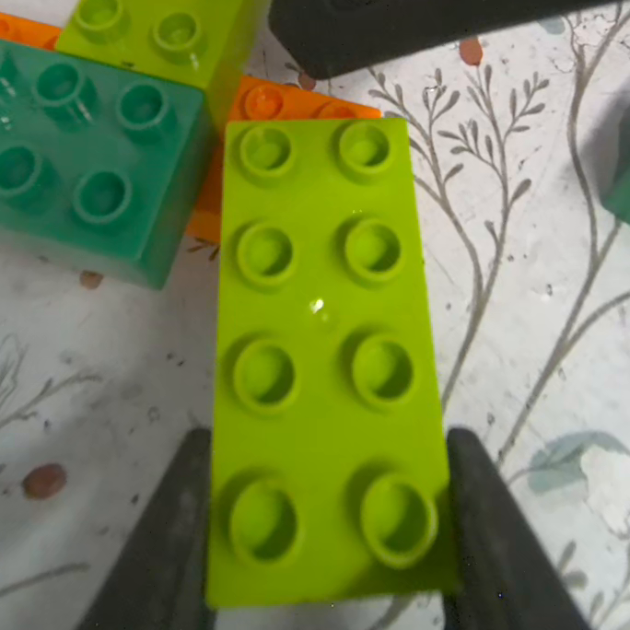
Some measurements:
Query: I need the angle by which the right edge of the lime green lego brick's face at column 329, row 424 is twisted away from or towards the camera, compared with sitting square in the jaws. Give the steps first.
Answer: Normal (right, down, forward): x=-0.03, y=-0.19, z=-0.98
Line between the fingertips: x=1.00, y=0.00, z=-0.04
Result: 0°
